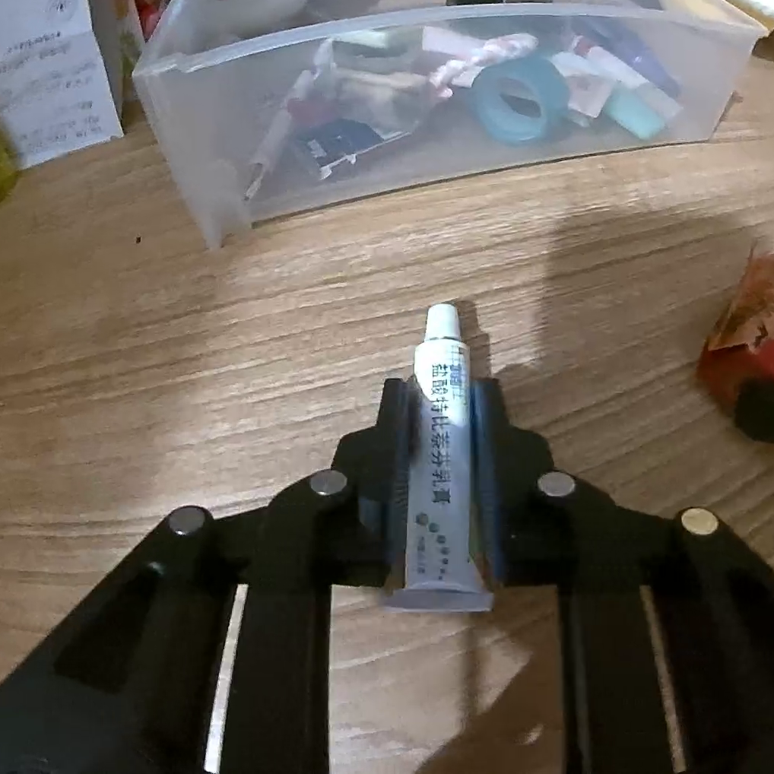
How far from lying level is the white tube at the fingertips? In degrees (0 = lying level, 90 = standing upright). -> 13°
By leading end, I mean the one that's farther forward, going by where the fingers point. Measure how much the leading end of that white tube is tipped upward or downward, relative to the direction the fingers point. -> Upward by 25°
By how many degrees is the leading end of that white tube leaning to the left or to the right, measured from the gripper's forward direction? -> To the right by 1°
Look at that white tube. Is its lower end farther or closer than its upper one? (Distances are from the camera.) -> Closer
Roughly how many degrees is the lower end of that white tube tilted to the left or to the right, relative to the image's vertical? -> To the left by 1°
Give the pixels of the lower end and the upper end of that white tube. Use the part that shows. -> (438,611) and (444,303)
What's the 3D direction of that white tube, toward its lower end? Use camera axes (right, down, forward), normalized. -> [-0.10, 0.81, -0.58]
